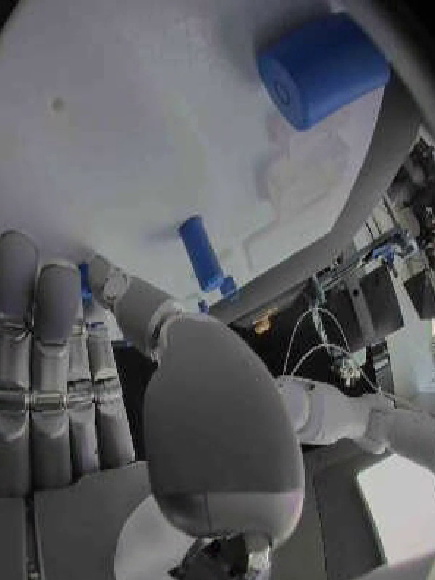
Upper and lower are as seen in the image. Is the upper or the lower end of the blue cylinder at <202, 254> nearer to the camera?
the lower end
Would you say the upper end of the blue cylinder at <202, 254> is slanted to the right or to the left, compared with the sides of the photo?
to the left
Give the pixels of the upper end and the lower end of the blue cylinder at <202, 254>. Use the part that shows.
<187, 219> and <215, 288>
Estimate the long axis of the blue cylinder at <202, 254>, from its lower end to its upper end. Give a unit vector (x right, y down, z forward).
[-0.39, -0.86, 0.33]
